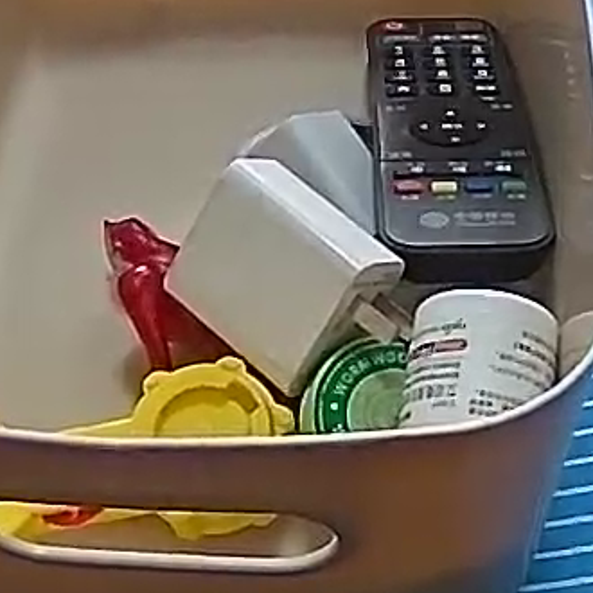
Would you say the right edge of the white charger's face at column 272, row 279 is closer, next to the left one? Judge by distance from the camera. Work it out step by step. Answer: Normal (right, down, forward): x=-0.49, y=0.06, z=-0.87
Result: Yes.
